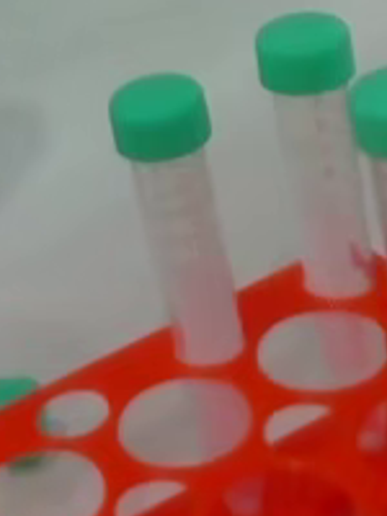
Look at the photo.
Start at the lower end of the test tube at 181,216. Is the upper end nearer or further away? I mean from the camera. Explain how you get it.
Ends: upper 149,75; lower 215,364
Axis, lower to upper (right, down, forward): [-0.17, -0.78, -0.60]
Result: nearer

